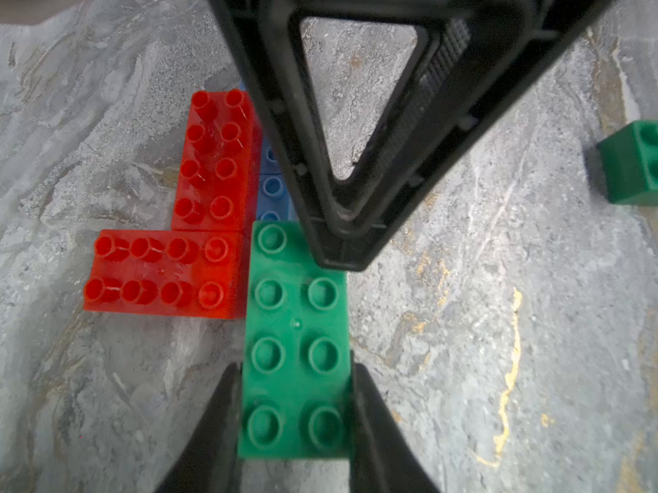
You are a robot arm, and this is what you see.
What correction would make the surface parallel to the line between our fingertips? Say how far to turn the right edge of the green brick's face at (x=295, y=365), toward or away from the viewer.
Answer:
0 deg
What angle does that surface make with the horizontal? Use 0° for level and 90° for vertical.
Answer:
9 deg
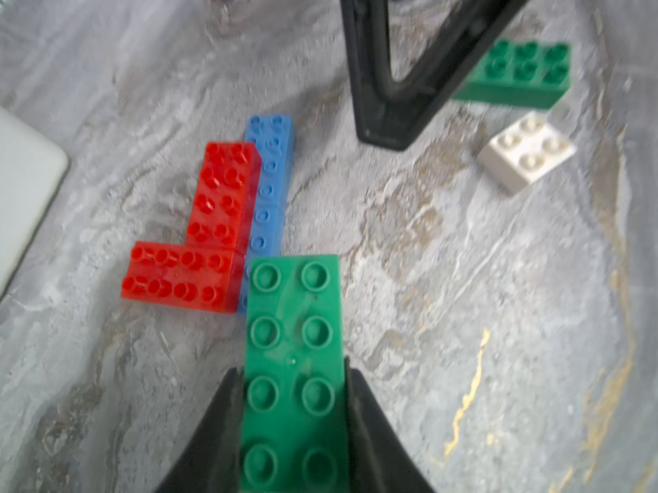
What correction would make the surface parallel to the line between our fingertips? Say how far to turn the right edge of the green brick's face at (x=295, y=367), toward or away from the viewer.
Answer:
Turn it away from the viewer by 4 deg
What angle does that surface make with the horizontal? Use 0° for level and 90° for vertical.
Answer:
6 deg
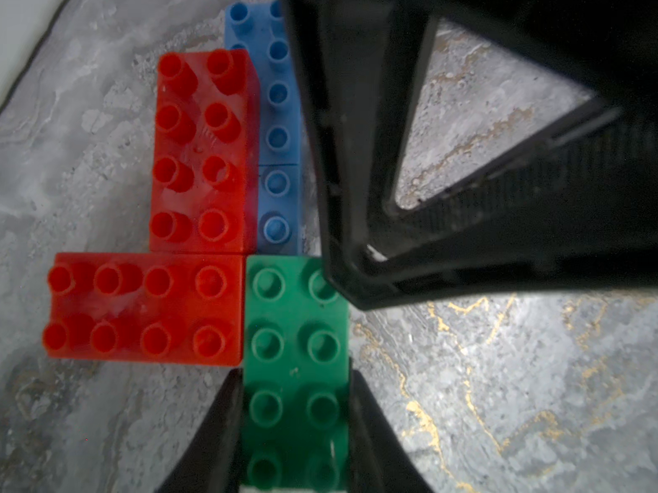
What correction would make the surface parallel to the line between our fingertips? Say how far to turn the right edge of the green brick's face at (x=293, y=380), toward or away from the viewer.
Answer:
Turn it away from the viewer by 4 deg
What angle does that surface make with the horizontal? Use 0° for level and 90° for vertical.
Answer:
2 deg
